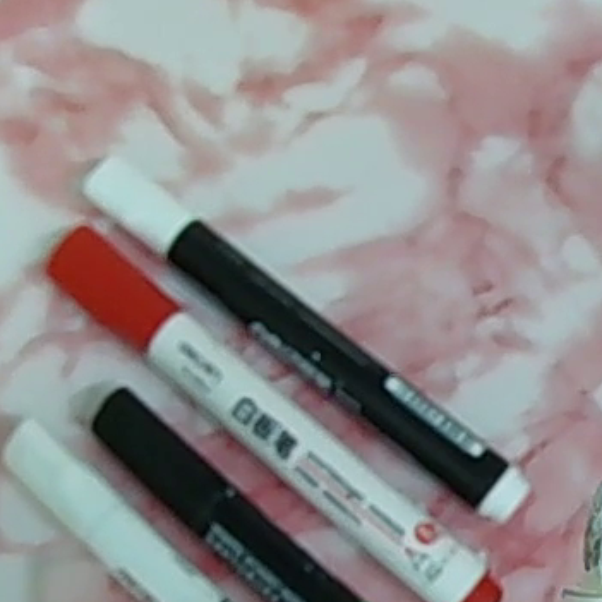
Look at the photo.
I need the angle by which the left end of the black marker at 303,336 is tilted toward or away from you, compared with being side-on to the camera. 14 deg away
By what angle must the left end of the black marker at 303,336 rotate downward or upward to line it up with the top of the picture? turn it 39 deg down
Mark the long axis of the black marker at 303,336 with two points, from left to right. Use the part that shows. 94,165 and 518,507
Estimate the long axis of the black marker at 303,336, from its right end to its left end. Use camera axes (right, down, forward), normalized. [-0.76, -0.60, 0.24]
